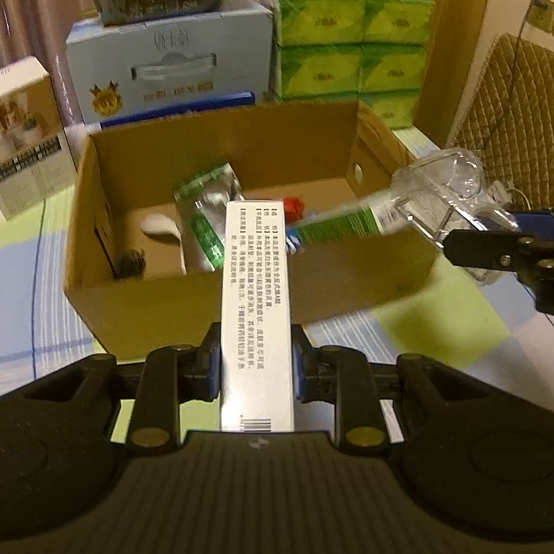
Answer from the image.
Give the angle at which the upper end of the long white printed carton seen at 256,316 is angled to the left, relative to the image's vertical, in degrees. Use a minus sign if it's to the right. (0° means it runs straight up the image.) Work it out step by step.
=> Ends: upper 253,200; lower 259,432
Result: 2
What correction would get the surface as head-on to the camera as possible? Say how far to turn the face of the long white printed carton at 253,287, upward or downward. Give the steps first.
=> Normal (right, down, forward): [0.07, -0.46, -0.89]
Result: turn it 26° down
